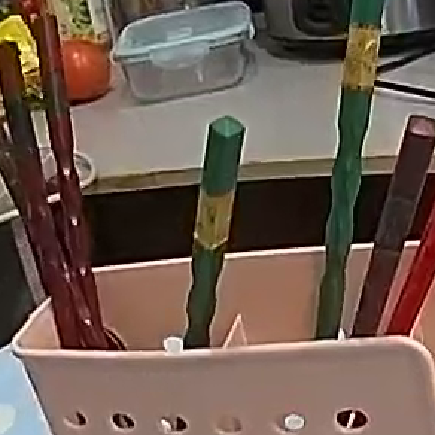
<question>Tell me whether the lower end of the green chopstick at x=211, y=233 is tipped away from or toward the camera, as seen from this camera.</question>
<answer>Away.</answer>
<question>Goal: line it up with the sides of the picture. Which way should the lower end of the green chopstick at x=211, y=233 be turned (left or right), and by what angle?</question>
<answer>Turn it right by 8 degrees.</answer>
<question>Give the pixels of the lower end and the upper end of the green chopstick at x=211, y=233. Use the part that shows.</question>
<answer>x=195, y=350 and x=228, y=116</answer>
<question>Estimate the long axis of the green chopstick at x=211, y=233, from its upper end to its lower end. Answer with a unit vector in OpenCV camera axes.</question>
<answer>[-0.10, 0.72, 0.69]</answer>
